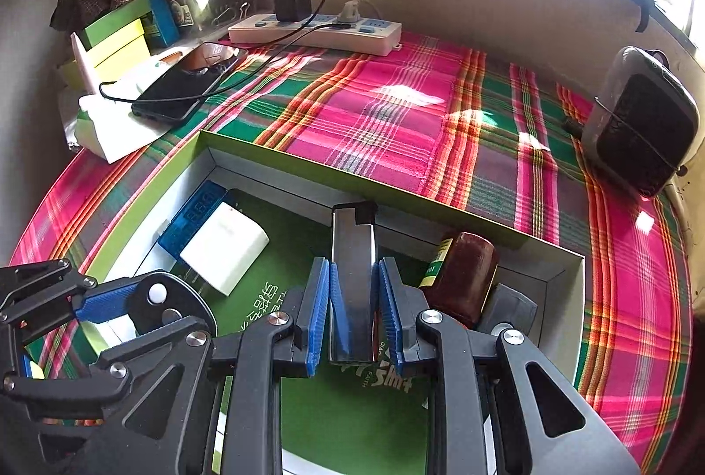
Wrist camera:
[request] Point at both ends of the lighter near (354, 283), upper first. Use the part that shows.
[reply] (352, 201) and (355, 363)
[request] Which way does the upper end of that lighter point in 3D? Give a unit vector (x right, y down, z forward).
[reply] x=-0.01, y=-0.93, z=0.37
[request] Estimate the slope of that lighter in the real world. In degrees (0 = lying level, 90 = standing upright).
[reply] 6°
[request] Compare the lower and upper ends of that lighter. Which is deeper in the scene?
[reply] the upper end
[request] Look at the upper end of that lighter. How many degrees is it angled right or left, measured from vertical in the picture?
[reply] left by 1°
